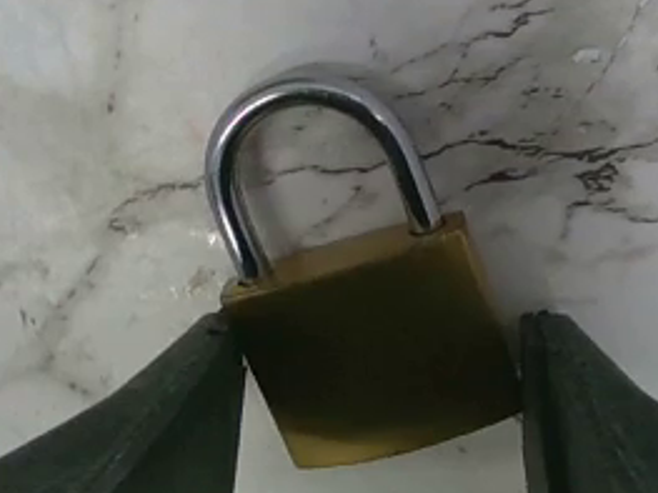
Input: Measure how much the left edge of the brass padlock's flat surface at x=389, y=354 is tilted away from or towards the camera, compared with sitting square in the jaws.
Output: 1 degree away
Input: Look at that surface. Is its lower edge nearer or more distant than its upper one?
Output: More distant
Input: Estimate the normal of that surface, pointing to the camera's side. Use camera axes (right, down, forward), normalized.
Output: x=-0.11, y=0.43, z=-0.90
